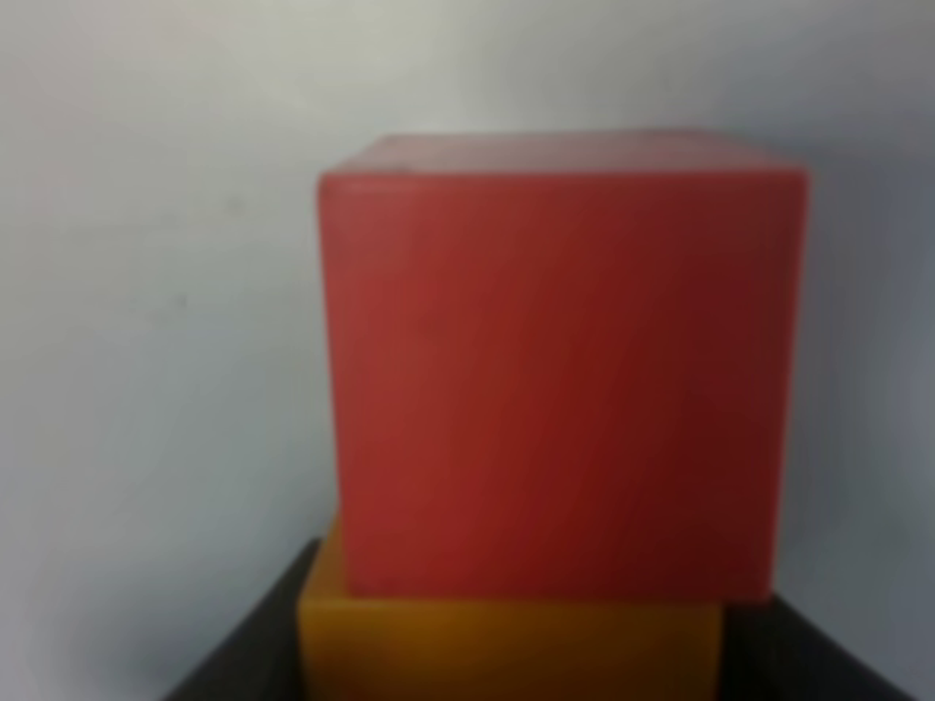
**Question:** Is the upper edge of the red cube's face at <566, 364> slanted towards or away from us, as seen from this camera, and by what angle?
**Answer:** 22 degrees towards

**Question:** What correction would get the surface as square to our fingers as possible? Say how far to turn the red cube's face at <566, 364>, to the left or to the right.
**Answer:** turn it 3 degrees right

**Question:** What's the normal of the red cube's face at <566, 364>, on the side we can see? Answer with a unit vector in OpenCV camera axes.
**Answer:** [-0.04, 0.36, -0.93]

